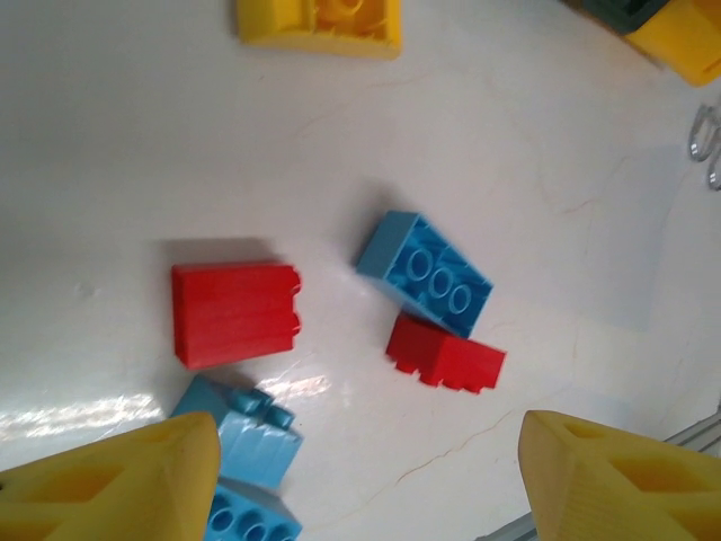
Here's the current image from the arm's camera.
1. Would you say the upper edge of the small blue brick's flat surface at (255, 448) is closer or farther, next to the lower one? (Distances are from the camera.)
Closer.
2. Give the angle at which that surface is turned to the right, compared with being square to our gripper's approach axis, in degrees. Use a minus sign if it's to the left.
38
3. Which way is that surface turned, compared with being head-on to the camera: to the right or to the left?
Right.
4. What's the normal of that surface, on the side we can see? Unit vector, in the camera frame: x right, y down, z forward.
(0.59, 0.16, -0.79)
